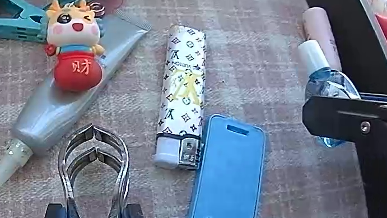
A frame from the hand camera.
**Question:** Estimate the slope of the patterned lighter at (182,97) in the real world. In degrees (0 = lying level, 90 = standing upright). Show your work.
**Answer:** Ends: lower (176,169); upper (185,26)
Axis, upper to lower (right, down, forward): [-0.05, 0.91, -0.42]
Up: [0.35, -0.38, -0.86]
Result: 0°

